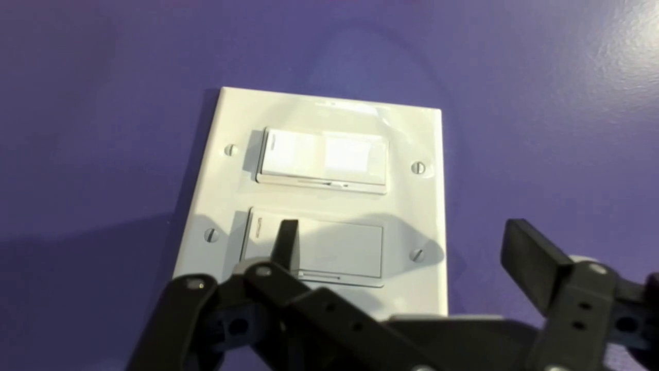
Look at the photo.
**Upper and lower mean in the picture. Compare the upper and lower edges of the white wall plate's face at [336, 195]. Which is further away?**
upper

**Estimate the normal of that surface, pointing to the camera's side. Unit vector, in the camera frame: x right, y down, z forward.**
[0.01, -0.41, -0.91]

